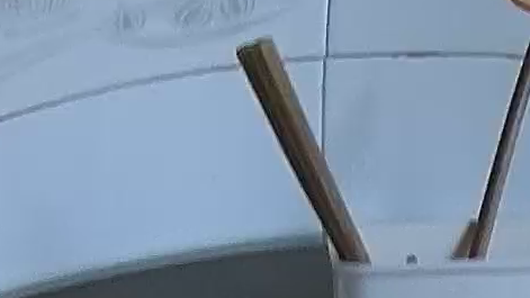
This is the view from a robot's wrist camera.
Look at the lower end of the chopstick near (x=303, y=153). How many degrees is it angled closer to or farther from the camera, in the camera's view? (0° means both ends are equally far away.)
22 degrees farther
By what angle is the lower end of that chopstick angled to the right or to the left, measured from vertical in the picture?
25 degrees right
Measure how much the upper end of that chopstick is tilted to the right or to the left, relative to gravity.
22 degrees left
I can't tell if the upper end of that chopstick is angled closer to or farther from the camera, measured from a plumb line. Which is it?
closer
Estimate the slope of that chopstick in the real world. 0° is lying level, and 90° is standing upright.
64 degrees
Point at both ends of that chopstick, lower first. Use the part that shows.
(x=358, y=266) and (x=251, y=40)
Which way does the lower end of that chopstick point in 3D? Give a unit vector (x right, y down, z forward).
(0.45, 0.83, 0.33)
